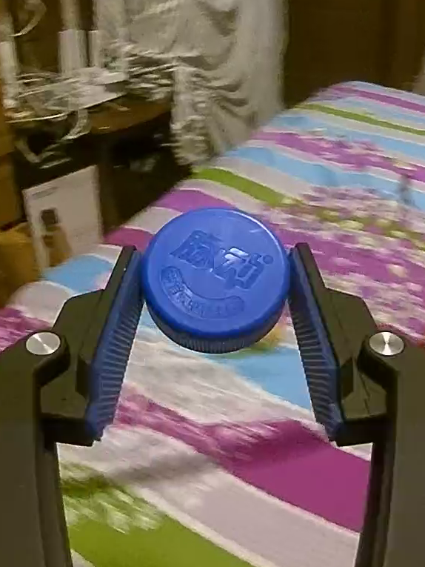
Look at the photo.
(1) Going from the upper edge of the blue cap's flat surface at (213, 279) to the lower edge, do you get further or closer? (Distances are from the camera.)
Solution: closer
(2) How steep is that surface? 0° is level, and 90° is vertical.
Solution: 30°
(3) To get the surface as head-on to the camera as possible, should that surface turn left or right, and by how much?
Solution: turn it 1° left
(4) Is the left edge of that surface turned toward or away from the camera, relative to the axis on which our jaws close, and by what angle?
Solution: 1° toward
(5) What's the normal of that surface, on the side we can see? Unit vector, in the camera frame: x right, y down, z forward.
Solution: x=0.02, y=-0.37, z=-0.93
